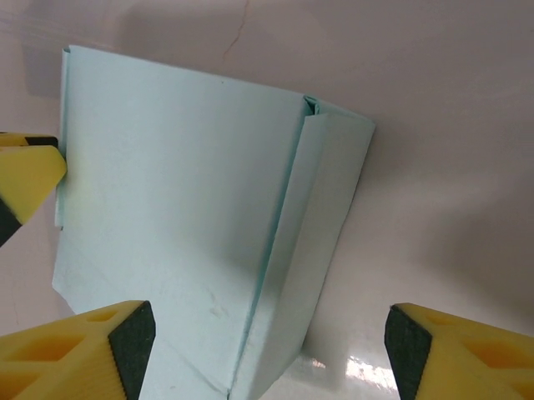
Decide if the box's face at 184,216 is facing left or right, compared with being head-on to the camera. left
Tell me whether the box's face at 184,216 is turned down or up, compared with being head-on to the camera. down
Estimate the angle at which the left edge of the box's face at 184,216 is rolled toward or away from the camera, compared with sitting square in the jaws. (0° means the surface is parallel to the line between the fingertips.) away by 37 degrees
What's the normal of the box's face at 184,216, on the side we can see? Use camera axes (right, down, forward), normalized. (-0.60, 0.08, -0.79)
